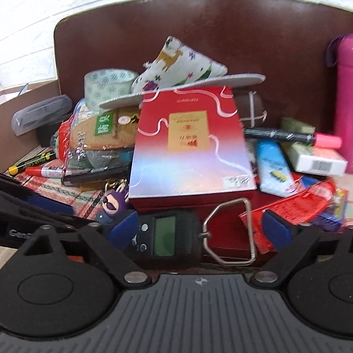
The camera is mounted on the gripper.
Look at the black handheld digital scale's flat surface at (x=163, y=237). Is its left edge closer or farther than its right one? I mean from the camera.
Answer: farther
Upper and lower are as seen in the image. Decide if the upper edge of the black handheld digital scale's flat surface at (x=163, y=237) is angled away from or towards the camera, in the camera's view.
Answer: away
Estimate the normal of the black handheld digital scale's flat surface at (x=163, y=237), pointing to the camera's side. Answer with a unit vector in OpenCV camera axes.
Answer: (-0.45, -0.44, -0.78)
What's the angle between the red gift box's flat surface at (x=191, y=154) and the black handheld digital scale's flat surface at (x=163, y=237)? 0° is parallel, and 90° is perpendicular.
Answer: 19°
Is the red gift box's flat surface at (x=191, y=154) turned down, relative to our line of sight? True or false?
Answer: false
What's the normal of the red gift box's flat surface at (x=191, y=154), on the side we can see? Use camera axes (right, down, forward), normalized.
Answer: (-0.13, -0.55, -0.82)
